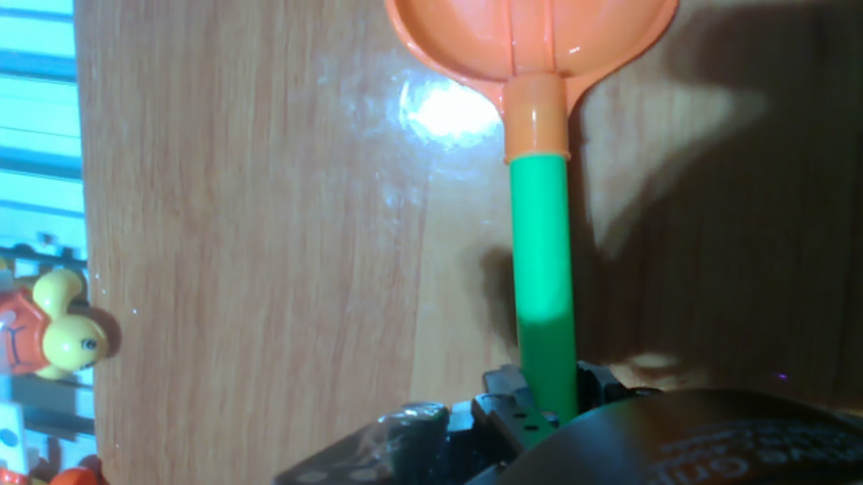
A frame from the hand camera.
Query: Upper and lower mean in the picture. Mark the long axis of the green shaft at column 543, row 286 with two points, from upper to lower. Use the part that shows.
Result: column 533, row 155 and column 553, row 422
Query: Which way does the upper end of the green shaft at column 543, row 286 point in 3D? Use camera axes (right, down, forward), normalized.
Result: (-0.05, -0.99, 0.15)
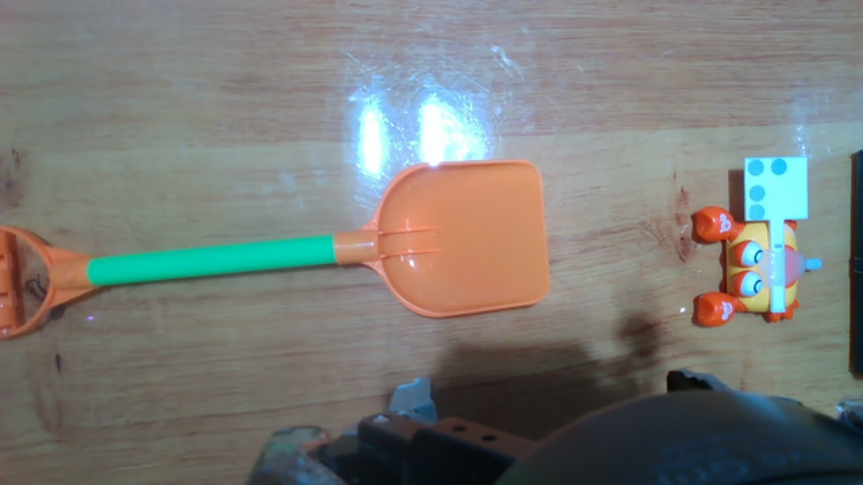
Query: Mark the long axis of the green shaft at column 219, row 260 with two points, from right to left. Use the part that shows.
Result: column 334, row 248 and column 88, row 274
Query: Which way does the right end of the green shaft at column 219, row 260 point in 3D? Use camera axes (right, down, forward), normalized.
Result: (0.99, -0.10, -0.09)
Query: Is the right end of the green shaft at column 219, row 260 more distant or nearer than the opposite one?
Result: nearer
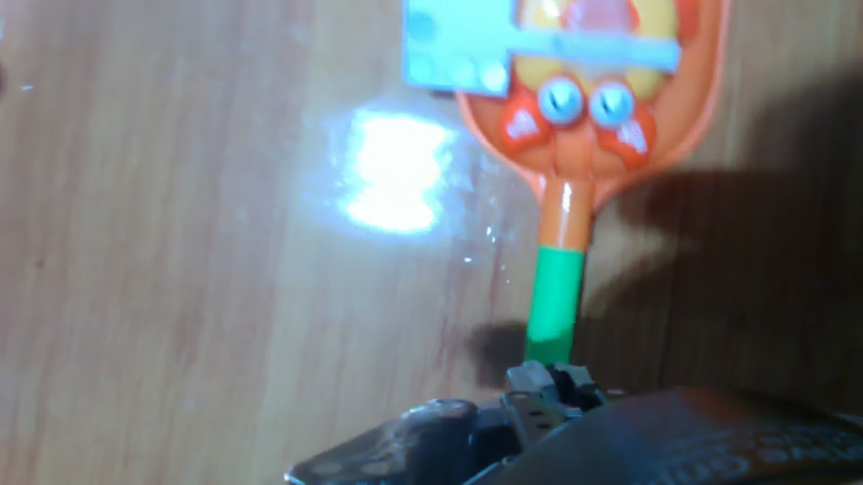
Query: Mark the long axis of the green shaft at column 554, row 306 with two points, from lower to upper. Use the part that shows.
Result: column 547, row 364 and column 560, row 248
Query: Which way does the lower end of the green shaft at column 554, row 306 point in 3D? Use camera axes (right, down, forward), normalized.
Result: (-0.09, 0.99, 0.12)
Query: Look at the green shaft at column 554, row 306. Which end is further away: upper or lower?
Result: lower
